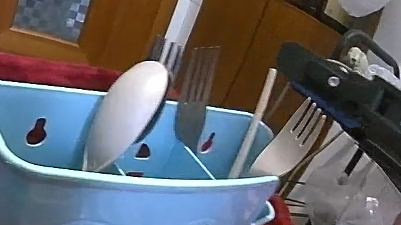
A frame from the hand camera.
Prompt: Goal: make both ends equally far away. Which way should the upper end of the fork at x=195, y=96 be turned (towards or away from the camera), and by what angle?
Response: turn it 24° away from the camera

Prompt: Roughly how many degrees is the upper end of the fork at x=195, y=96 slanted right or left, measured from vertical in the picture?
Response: 11° right

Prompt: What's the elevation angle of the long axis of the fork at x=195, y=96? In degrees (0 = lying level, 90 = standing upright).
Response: 74°

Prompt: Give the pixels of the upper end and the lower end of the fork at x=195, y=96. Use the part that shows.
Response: x=204, y=43 and x=184, y=149

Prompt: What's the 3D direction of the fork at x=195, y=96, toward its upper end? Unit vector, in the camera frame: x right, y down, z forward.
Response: x=0.21, y=-0.88, z=-0.42

